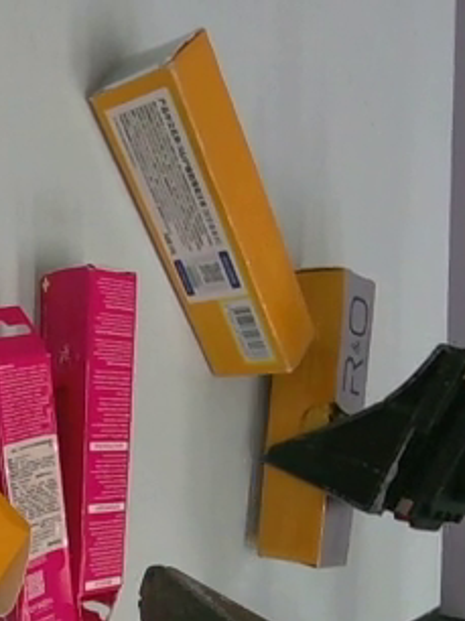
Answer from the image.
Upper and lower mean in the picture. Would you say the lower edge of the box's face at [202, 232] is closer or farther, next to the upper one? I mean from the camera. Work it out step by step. Normal (right, down, forward): x=-0.33, y=0.57, z=-0.75
Result: Farther.
